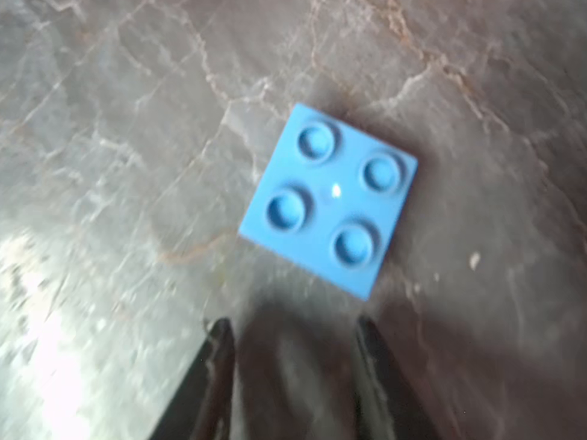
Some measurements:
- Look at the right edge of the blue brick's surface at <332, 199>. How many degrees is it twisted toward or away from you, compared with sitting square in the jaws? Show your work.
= Normal (right, down, forward): [0.00, 0.01, -1.00]
Line between the fingertips: [1.00, -0.01, 0.03]
Result: toward by 2°
